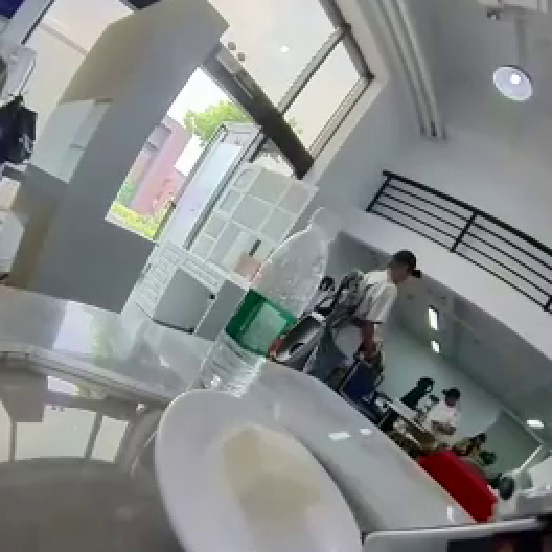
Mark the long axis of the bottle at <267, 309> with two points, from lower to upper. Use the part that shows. <208, 396> and <332, 216>
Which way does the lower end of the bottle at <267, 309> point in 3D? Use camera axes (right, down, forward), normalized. x=-0.56, y=0.81, z=-0.15
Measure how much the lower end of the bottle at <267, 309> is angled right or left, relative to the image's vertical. Left by 35°.
